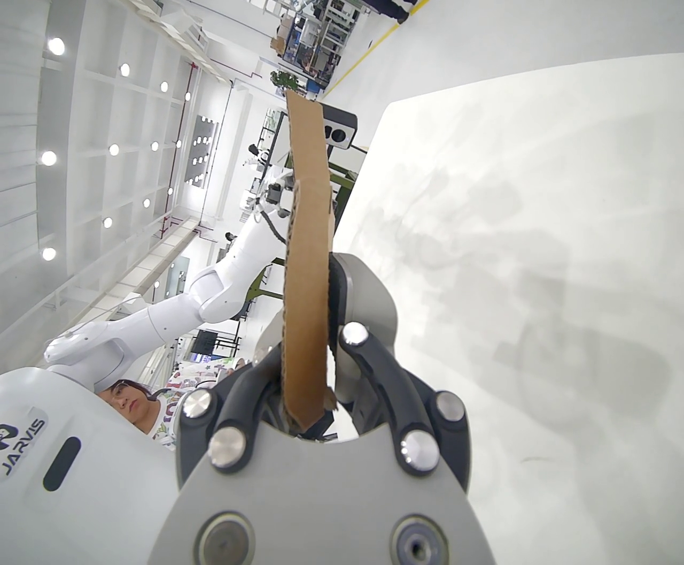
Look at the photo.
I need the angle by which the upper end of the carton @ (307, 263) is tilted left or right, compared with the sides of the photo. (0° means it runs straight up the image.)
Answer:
2° right
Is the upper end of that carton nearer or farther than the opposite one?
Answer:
Farther
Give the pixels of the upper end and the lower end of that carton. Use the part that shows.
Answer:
(314, 93) and (302, 429)
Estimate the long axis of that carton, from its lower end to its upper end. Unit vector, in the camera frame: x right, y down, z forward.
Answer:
x=0.00, y=-0.98, z=0.19
